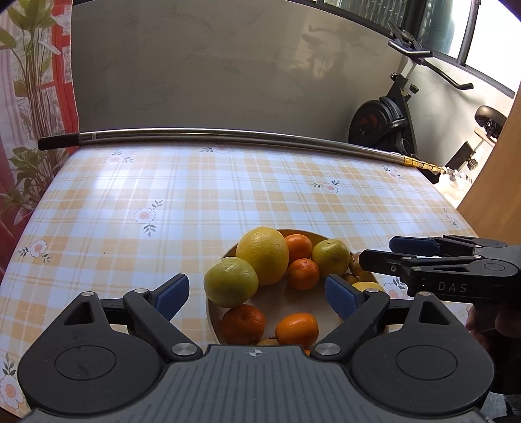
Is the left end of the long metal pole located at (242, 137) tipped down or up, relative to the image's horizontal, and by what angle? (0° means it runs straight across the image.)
up by 4°
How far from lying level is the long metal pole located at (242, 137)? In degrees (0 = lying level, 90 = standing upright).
0°
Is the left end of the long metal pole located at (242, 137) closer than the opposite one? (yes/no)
yes
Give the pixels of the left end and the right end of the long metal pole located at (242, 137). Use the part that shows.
(37, 145) and (446, 171)
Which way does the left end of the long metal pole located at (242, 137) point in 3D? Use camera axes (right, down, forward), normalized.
x=-0.97, y=-0.01, z=-0.25
